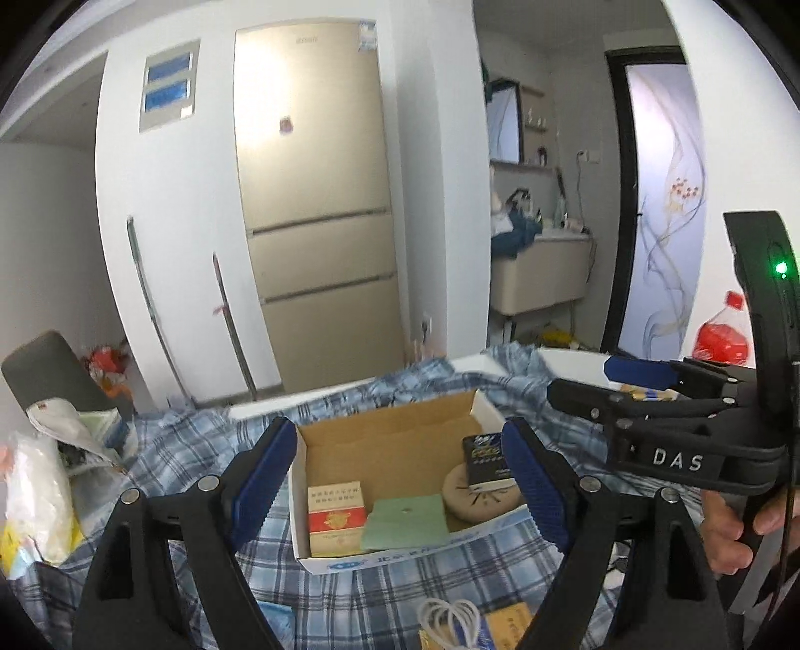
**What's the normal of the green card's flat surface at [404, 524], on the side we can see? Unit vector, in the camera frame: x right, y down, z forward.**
[-0.10, -0.98, 0.16]

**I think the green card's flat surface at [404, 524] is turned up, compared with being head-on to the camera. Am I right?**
Yes.

